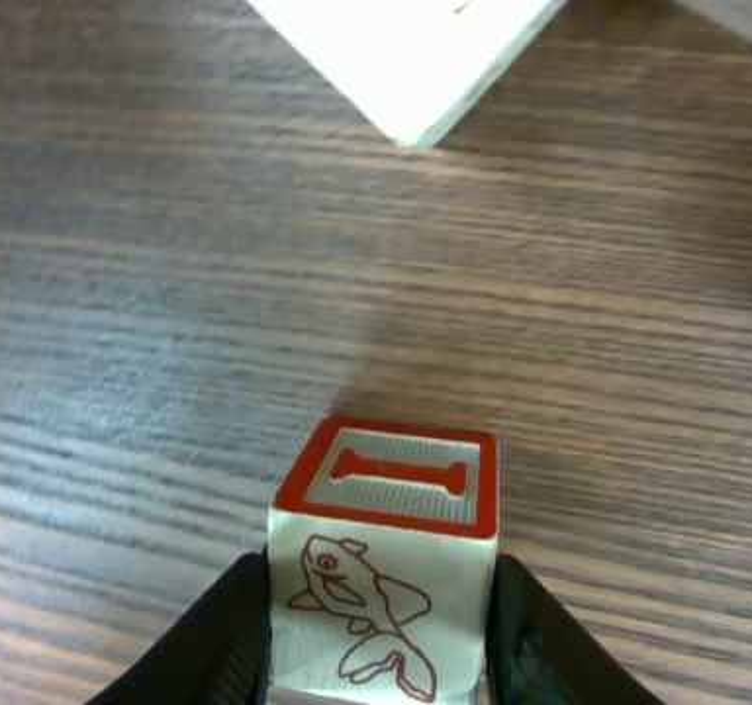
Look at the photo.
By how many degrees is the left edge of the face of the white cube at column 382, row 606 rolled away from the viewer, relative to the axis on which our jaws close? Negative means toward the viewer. 8
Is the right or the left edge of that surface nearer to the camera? the right edge
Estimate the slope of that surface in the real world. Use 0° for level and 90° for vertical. 4 degrees
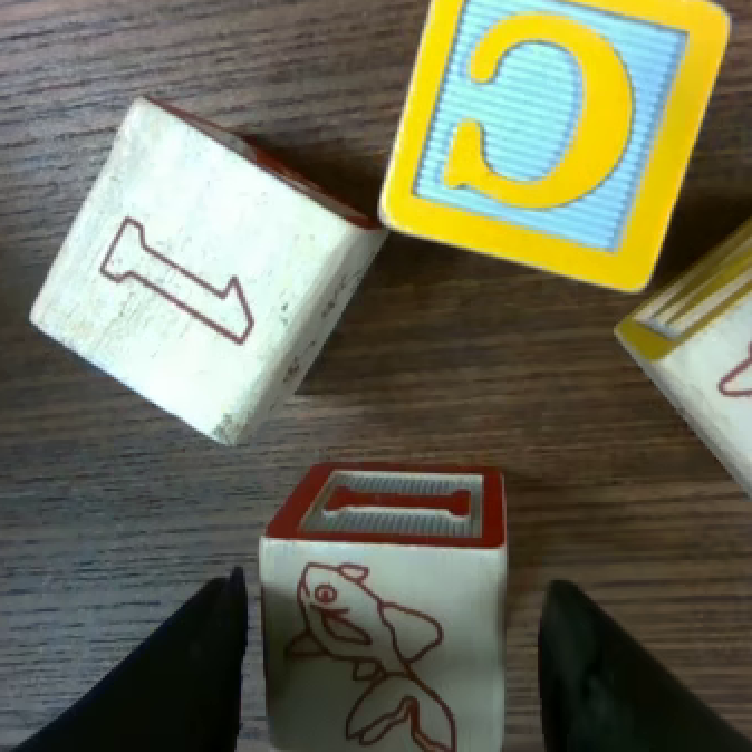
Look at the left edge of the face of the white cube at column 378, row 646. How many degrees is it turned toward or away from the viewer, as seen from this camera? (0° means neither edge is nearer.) away from the viewer by 7 degrees
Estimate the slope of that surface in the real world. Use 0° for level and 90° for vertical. 3 degrees
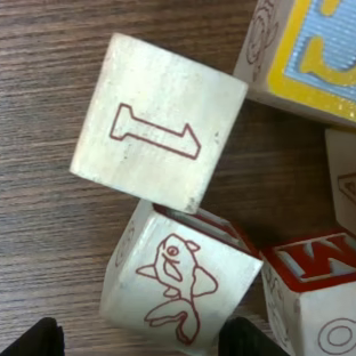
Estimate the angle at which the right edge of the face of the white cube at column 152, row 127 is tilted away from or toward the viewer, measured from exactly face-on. away from the viewer by 2 degrees
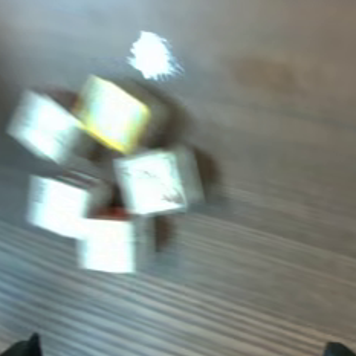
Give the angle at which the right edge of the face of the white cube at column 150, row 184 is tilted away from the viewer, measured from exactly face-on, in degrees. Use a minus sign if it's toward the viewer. -23
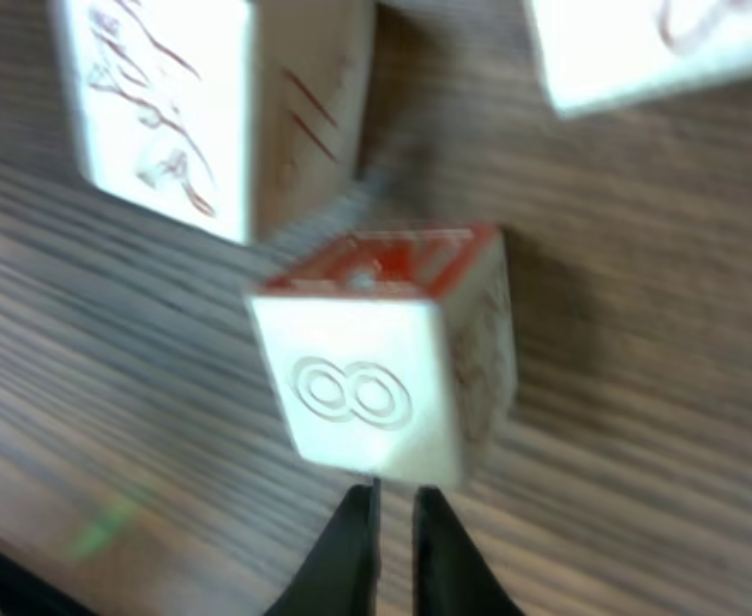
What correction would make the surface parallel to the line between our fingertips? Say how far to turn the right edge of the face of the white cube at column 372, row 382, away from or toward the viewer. turn it away from the viewer by 20 degrees
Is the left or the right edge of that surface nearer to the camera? the right edge
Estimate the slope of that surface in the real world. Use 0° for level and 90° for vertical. 4 degrees
